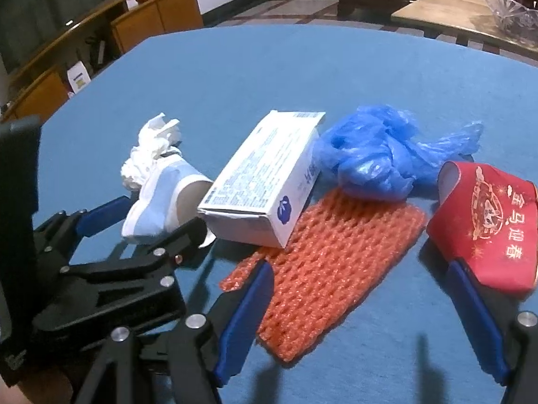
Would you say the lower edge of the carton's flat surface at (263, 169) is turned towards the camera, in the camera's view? Yep
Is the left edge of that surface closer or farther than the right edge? Farther
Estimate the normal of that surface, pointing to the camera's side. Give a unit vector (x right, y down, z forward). x=-0.35, y=-0.69, z=-0.64
